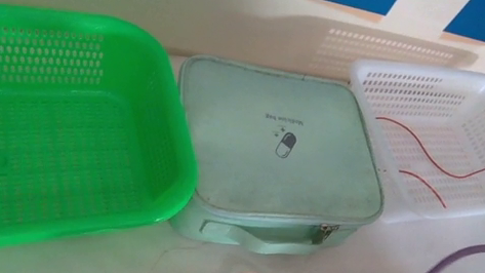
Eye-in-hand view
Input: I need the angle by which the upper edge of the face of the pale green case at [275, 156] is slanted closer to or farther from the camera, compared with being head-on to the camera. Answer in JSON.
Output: {"direction": "farther", "degrees": 34}
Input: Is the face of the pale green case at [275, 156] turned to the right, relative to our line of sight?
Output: Yes.
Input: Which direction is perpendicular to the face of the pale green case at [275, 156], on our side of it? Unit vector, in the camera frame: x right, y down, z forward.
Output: [0.31, -0.56, -0.77]
